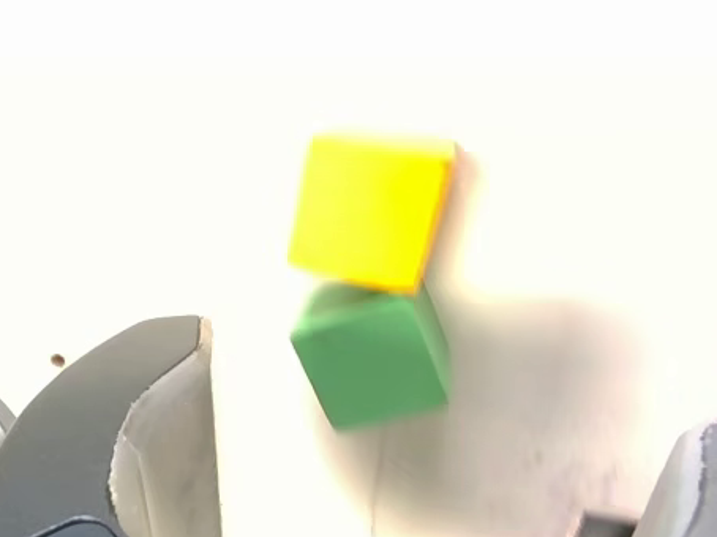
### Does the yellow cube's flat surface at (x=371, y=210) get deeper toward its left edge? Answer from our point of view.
yes

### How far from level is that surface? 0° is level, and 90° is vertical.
8 degrees

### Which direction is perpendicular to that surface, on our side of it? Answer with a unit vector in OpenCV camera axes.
[-0.17, 0.18, -0.97]

